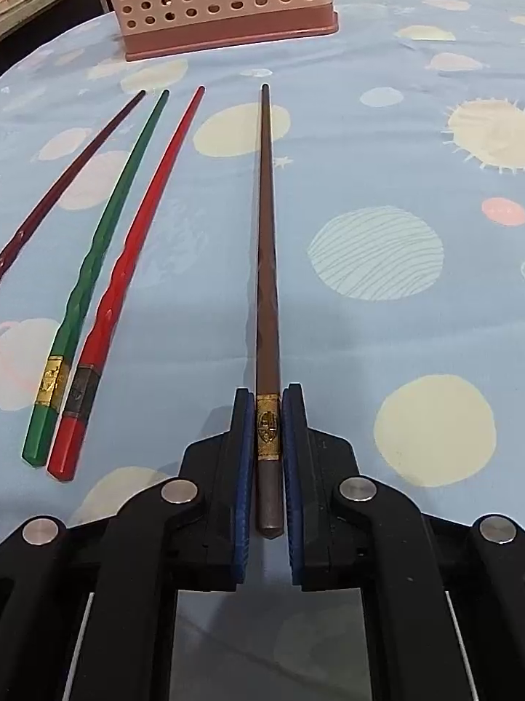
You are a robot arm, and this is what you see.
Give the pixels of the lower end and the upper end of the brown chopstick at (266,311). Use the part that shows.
(269,538) and (265,84)
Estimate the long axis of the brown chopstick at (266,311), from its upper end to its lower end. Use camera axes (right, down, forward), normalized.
[0.00, 0.83, -0.56]
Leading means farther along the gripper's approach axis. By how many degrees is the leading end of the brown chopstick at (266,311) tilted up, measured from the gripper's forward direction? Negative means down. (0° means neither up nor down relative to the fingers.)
34
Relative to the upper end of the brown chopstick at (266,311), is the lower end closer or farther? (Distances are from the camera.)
closer
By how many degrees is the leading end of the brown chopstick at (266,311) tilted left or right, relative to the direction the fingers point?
left by 1 deg
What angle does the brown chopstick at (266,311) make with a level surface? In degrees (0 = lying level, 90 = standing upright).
3 deg
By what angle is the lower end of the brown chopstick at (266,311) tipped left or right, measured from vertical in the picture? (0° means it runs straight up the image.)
right by 1 deg
